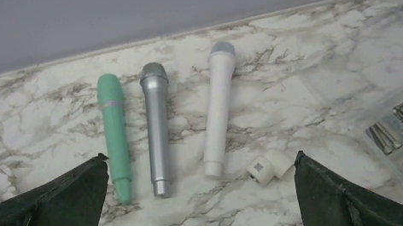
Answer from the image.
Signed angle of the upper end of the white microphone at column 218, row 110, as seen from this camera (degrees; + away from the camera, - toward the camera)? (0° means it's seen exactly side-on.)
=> 24
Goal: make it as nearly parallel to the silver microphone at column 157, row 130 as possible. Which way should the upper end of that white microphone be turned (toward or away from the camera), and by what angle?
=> Turn it away from the camera by 4°.
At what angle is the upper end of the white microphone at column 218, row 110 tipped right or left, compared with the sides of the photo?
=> Right by 4°.
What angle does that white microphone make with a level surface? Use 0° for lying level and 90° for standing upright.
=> 5°.
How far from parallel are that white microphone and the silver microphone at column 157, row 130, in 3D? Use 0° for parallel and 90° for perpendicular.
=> 13°.
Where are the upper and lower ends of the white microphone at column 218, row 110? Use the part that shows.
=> column 223, row 41 and column 213, row 177
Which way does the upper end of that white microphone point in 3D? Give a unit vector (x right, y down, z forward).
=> [0.09, -0.92, 0.38]
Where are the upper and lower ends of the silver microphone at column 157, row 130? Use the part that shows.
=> column 152, row 62 and column 162, row 197
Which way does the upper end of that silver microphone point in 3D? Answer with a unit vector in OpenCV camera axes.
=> [-0.12, -0.88, 0.45]
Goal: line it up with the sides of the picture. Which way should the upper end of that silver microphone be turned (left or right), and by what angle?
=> Turn it right by 4°.
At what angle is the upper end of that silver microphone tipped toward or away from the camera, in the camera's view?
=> Away by 26°.
